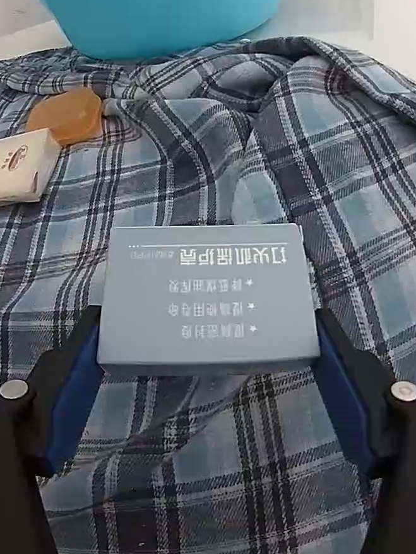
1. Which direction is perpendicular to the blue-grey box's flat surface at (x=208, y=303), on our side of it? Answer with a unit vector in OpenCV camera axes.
(-0.02, -0.45, -0.89)
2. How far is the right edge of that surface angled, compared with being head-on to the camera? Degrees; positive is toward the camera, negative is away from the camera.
1
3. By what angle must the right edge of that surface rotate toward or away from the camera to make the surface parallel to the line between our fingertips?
Turn it away from the camera by 2 degrees.
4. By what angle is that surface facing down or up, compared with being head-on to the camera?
Up by 23 degrees.
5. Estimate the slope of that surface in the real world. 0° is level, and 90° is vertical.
10 degrees.
